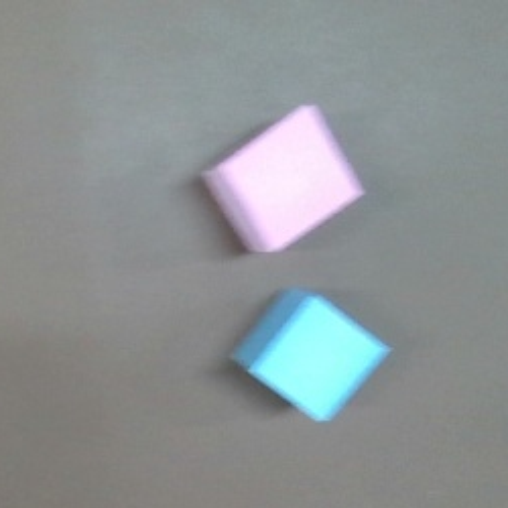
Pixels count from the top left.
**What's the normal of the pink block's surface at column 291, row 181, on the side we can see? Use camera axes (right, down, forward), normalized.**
x=0.22, y=0.05, z=-0.97

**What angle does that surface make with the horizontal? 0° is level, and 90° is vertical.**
0°.

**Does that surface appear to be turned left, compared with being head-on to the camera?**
No.

